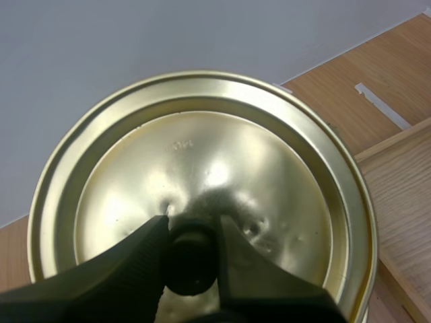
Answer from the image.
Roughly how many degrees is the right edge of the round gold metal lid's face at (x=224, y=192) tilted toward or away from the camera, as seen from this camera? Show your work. Normal (right, down, forward): [-0.06, -0.03, -1.00]
Result: 1° toward
